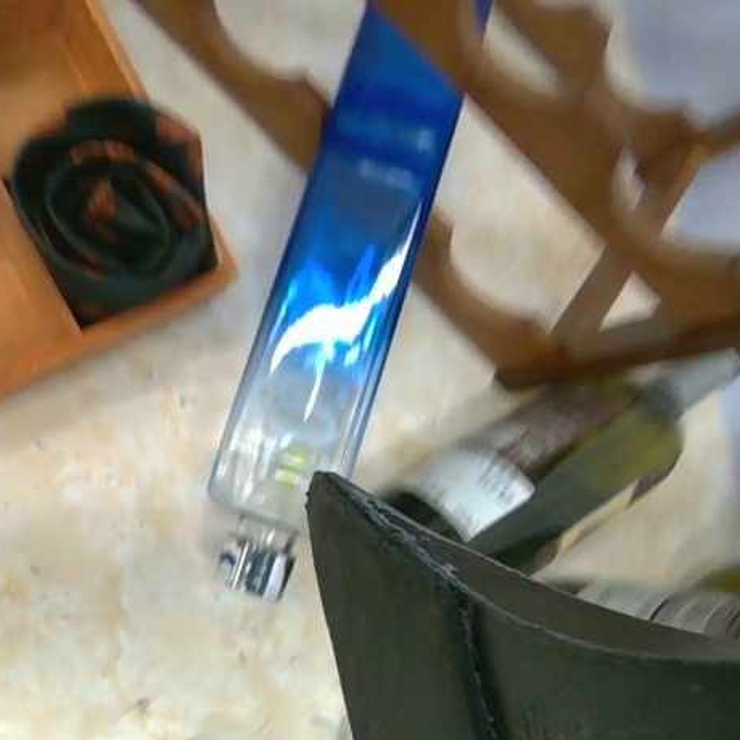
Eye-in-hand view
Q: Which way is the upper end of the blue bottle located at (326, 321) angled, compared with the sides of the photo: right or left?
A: Right.
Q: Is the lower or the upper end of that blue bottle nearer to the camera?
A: The lower end.
